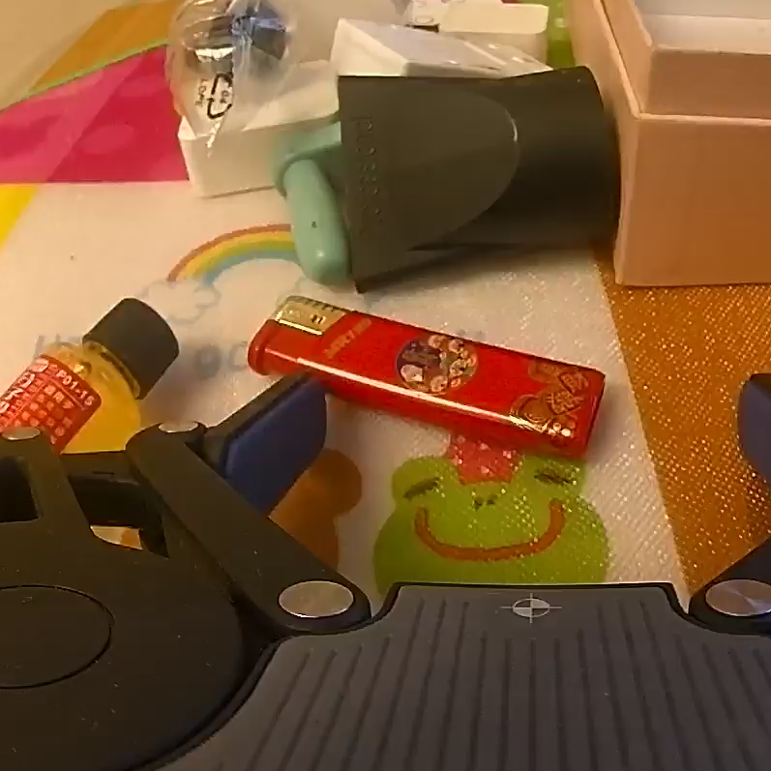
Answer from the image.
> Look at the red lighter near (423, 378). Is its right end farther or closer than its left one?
Closer.
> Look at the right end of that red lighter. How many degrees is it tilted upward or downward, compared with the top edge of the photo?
19° downward.
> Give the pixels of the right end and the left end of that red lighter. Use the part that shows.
(593, 431) and (255, 318)
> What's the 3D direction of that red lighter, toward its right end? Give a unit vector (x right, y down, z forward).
(0.88, 0.31, -0.36)
